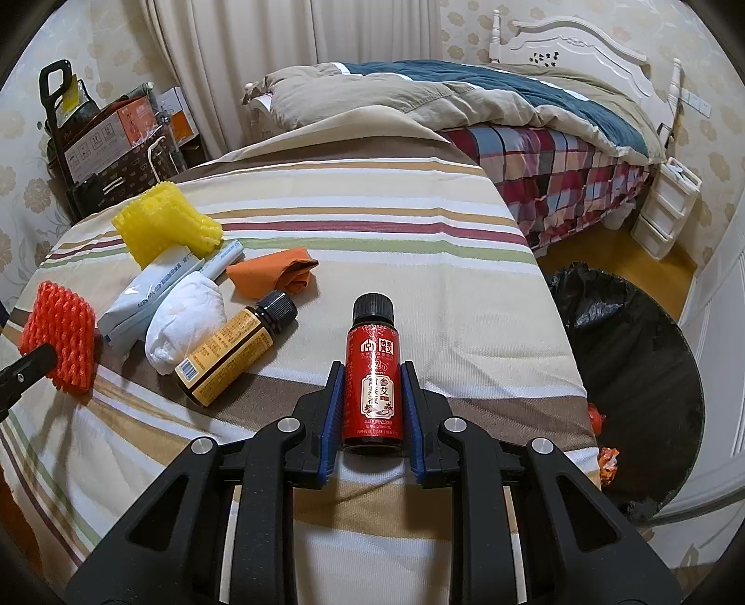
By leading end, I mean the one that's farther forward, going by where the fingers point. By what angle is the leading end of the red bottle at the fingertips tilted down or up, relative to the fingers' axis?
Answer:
34° up
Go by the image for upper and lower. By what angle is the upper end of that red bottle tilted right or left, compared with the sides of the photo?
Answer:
1° left
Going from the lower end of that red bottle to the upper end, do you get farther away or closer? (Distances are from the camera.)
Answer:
farther away
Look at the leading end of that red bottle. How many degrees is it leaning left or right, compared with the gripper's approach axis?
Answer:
2° left
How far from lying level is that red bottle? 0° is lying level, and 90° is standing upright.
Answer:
1°
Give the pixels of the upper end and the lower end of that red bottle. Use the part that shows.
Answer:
(370, 293) and (374, 455)
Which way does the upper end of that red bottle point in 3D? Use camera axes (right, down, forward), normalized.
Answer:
x=-0.02, y=-0.76, z=0.65
